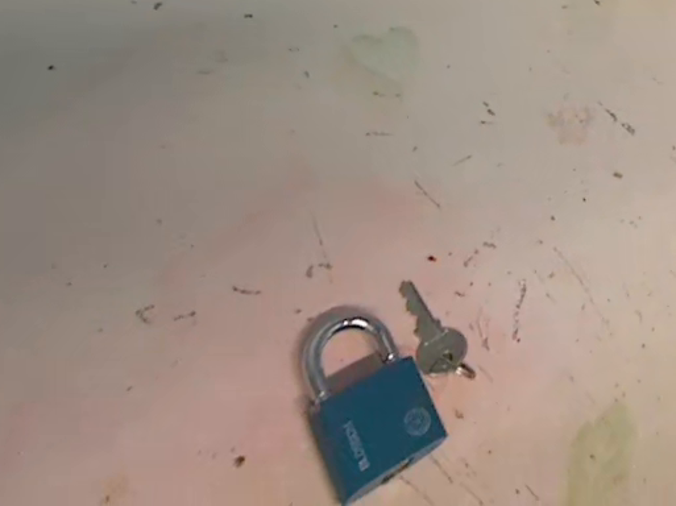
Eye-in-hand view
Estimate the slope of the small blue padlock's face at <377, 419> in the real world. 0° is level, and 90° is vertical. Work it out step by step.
Normal (right, down, forward): (0.24, -0.49, -0.84)
Up: (0.29, -0.49, -0.82)
Result: 3 deg
